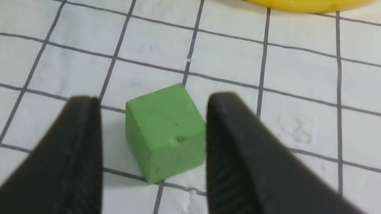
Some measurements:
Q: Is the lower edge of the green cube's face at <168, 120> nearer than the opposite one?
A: Yes
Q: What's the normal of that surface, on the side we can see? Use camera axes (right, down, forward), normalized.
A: [0.12, -0.55, -0.83]
